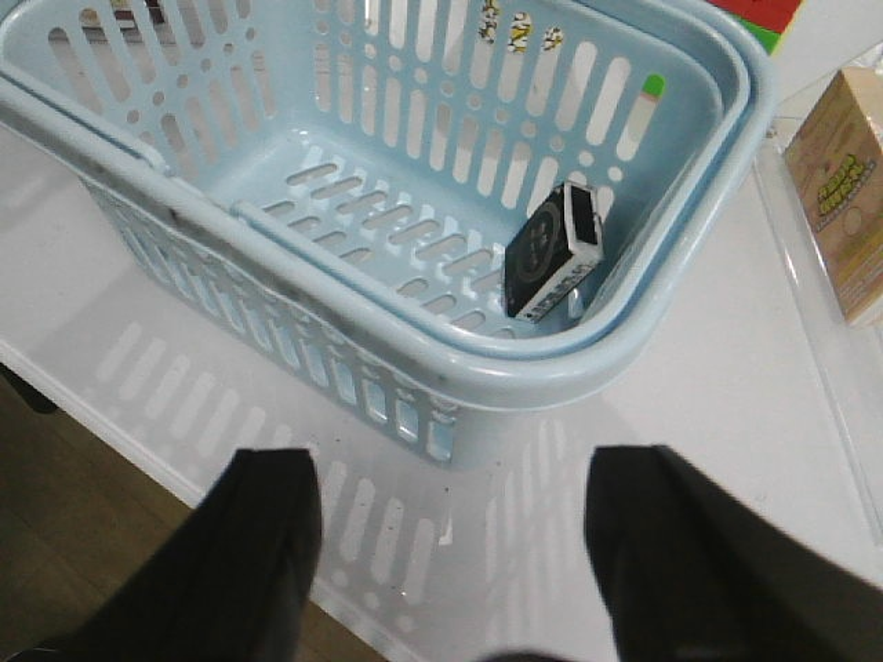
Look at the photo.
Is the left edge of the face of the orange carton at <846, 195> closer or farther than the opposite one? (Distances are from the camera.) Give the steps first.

Normal (right, down, forward): x=-1.00, y=-0.04, z=-0.08
Result: Farther.

